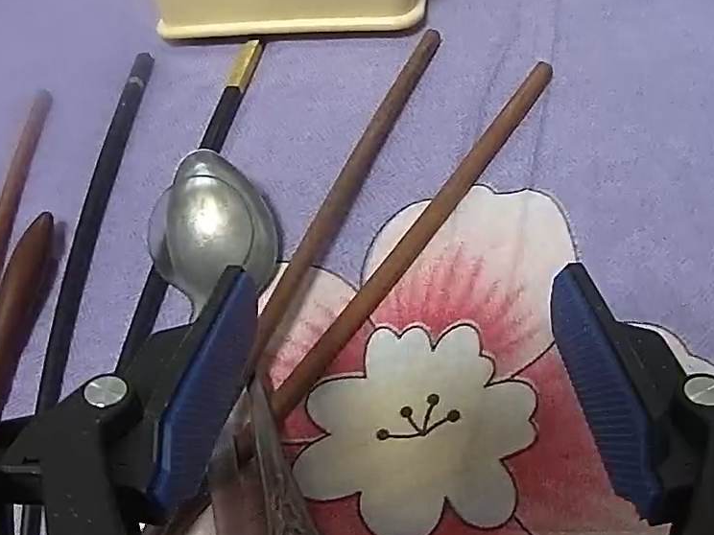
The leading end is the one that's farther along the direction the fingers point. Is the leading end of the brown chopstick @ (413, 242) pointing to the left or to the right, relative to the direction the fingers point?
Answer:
To the right
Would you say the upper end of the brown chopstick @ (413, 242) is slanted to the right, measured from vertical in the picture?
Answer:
Yes
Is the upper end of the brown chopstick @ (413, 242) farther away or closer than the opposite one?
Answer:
Farther away
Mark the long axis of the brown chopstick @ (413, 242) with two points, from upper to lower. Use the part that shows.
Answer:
(550, 65) and (271, 413)
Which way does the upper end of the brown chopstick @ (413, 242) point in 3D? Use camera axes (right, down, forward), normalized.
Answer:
[0.61, -0.72, 0.34]
